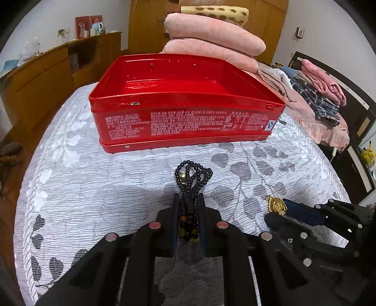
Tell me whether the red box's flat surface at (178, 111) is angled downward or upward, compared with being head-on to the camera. downward
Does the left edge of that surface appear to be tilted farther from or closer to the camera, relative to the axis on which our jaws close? closer to the camera
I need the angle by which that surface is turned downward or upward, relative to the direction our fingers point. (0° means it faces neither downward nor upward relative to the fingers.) downward by 36 deg
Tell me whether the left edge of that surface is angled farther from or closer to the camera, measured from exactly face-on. closer to the camera
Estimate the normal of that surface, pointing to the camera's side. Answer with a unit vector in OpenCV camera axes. [0.26, 0.73, -0.63]
